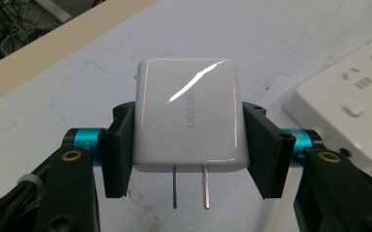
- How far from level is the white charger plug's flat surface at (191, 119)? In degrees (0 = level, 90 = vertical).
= 11°
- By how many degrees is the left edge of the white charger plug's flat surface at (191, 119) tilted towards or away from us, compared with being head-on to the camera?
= 3° towards us
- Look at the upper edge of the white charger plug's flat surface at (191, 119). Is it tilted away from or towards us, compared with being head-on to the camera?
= away from us
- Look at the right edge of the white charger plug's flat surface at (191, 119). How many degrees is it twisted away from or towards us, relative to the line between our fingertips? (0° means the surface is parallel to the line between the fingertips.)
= 3° towards us
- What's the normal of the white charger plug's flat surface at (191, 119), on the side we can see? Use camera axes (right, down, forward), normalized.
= x=0.03, y=-0.36, z=-0.93
